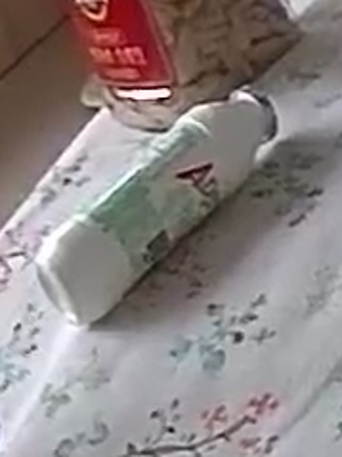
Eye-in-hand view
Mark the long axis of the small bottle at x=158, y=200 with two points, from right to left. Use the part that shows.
x=270, y=105 and x=51, y=301
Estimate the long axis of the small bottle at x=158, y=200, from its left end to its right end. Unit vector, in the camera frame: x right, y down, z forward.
x=0.73, y=-0.59, z=0.35
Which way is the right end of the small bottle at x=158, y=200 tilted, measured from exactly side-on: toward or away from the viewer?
Away.
